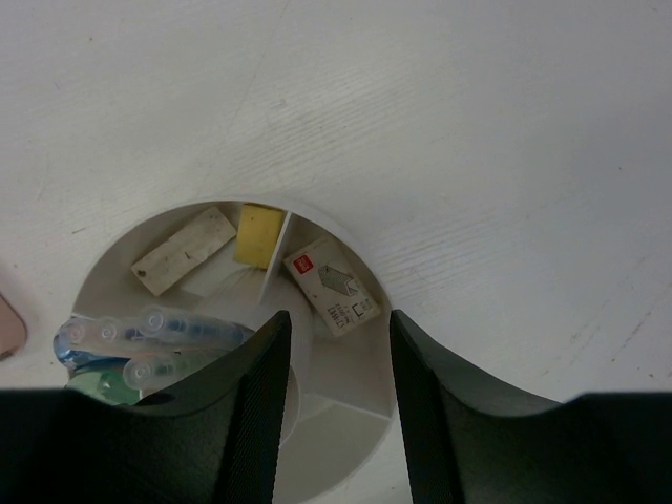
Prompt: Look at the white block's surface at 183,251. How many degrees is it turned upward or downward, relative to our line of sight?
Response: 1° downward

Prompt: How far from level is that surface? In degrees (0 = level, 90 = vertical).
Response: 23°

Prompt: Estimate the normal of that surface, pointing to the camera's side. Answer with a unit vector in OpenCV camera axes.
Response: (0.38, 0.02, -0.93)

